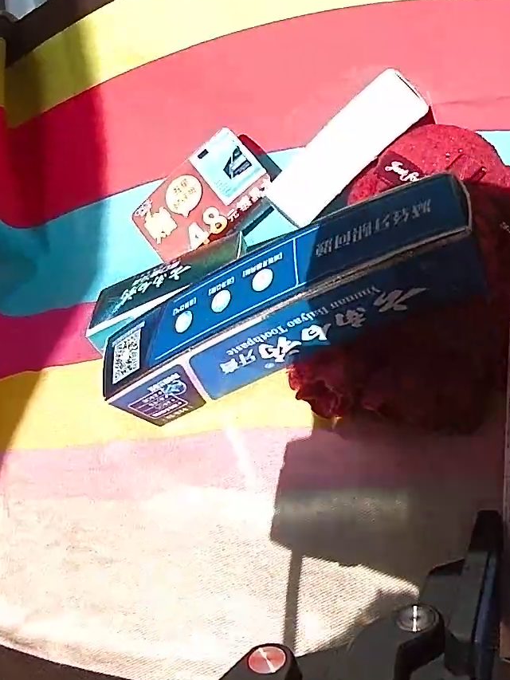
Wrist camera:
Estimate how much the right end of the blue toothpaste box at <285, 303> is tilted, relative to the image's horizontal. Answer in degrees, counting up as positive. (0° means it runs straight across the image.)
26
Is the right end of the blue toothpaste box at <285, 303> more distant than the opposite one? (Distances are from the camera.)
no
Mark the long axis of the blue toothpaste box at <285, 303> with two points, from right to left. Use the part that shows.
<478, 224> and <106, 402>
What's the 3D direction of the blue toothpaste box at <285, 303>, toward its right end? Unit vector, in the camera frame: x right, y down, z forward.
x=0.81, y=-0.36, z=-0.46
